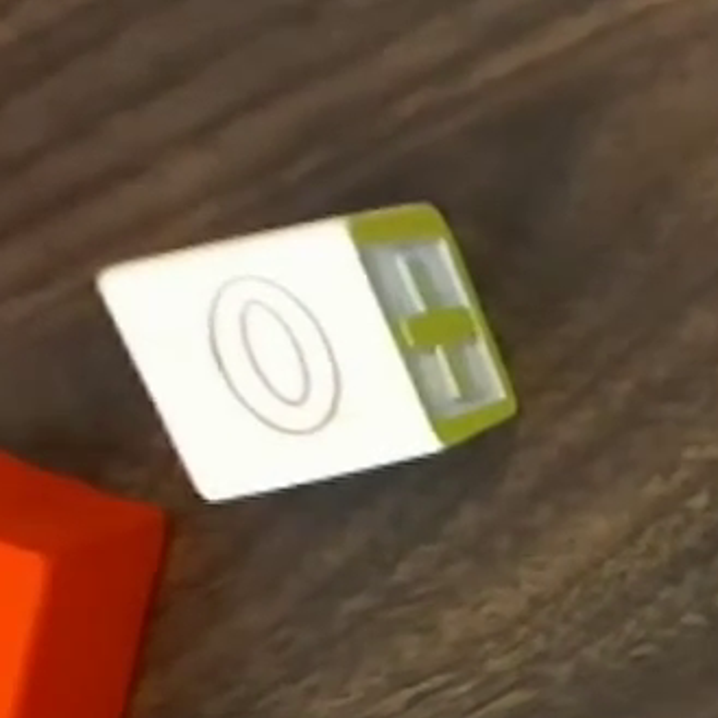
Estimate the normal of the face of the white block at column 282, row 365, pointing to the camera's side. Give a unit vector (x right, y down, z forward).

(-0.40, 0.16, -0.90)

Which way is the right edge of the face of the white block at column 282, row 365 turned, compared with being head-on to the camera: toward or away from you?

toward me

